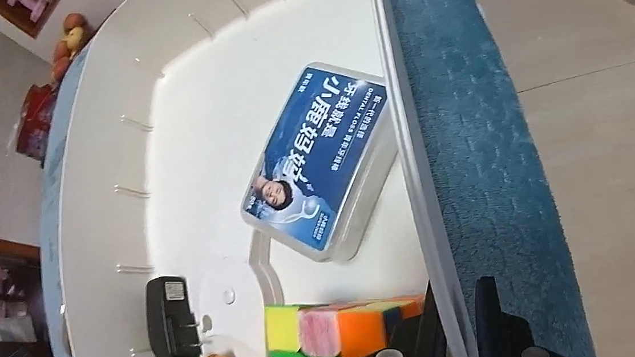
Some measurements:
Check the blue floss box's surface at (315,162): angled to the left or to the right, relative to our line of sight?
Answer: to the left
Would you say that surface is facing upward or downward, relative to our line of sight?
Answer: upward
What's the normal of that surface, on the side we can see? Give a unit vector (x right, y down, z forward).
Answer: x=-0.46, y=-0.21, z=-0.86
